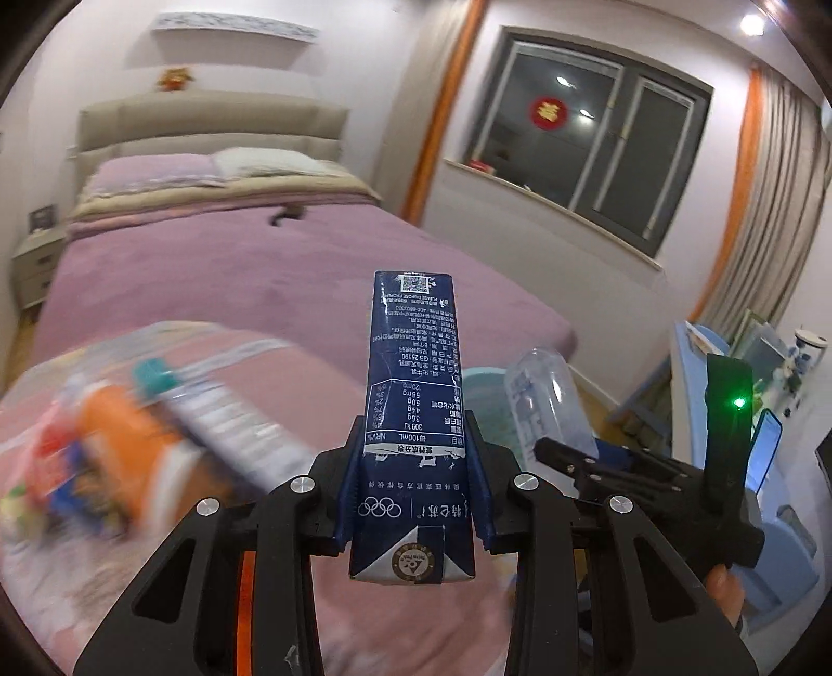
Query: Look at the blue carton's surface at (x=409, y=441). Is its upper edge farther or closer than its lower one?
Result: Farther
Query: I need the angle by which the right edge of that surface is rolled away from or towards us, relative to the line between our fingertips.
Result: Away by 5 degrees
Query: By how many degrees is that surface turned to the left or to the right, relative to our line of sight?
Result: Right by 4 degrees
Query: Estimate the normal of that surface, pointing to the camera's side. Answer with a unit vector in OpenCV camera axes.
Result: x=0.09, y=-0.57, z=-0.81
